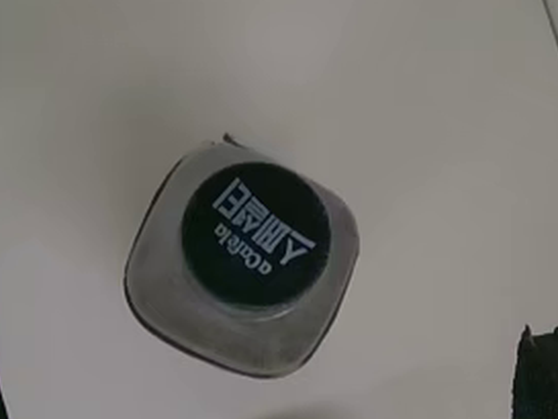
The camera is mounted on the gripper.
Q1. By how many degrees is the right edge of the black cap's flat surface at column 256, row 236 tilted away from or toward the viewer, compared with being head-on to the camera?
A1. 4° away from the viewer

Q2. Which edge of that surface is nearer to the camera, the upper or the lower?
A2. The lower edge

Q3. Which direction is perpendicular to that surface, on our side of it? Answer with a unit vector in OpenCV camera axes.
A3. x=0.10, y=-0.18, z=-0.98

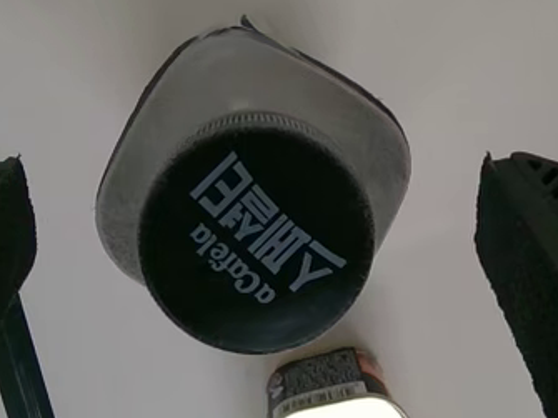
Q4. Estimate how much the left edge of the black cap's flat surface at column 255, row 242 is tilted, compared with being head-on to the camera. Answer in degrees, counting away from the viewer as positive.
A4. 0

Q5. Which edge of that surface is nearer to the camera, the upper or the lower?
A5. The upper edge

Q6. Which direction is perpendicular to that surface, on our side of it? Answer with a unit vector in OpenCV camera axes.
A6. x=0.03, y=0.21, z=-0.98

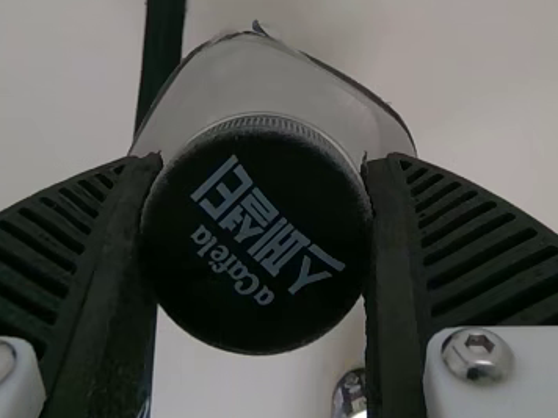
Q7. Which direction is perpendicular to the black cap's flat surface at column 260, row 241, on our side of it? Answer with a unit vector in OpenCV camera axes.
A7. x=-0.04, y=0.34, z=-0.94

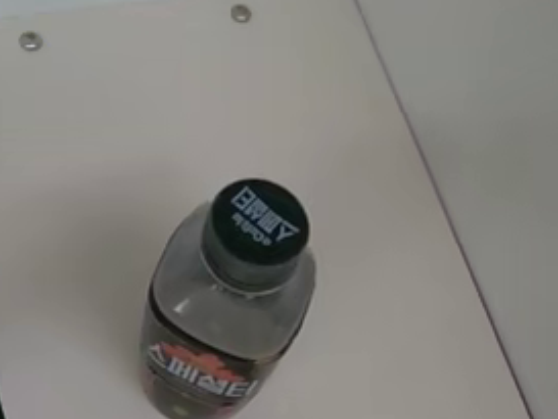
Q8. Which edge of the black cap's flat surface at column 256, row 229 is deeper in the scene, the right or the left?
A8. The right edge

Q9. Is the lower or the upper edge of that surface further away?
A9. The upper edge

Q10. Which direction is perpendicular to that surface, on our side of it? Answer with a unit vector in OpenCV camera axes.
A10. x=0.23, y=-0.51, z=-0.83

